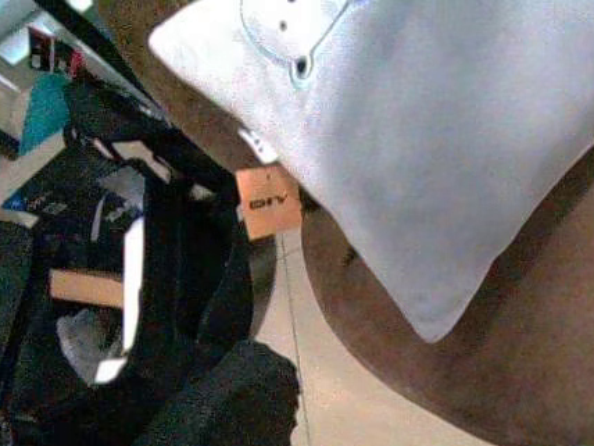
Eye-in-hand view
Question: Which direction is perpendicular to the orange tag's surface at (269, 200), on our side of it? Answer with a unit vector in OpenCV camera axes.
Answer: (0.22, 0.21, -0.95)

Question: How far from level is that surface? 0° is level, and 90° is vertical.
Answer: 64°.

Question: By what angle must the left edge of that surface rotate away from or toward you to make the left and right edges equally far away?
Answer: Turn it 11° away from me.

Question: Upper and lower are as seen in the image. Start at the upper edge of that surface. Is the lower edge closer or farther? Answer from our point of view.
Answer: Farther.

